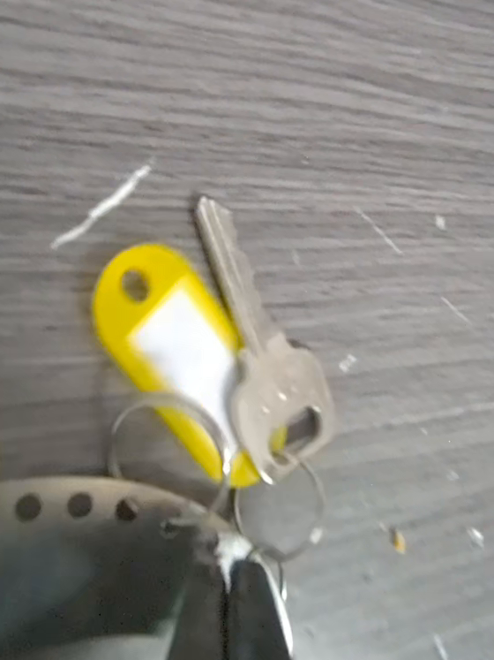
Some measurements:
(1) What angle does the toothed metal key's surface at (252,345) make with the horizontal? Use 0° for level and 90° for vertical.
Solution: 8 degrees.
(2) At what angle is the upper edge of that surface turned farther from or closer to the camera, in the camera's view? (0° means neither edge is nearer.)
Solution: 7 degrees farther from the camera.
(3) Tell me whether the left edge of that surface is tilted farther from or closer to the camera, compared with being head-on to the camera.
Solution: Closer to the camera.
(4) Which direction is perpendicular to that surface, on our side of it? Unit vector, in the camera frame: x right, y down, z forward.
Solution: [0.51, -0.13, -0.85]
